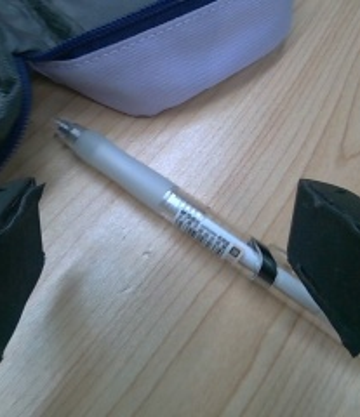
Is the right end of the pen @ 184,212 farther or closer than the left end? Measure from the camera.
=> closer
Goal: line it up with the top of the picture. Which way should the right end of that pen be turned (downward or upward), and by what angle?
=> turn it 35 deg up
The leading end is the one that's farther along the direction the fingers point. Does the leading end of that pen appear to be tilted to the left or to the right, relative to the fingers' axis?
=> left
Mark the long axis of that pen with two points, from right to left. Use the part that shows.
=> 324,310 and 55,122
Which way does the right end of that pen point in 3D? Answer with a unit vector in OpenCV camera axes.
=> (0.81, 0.57, -0.17)
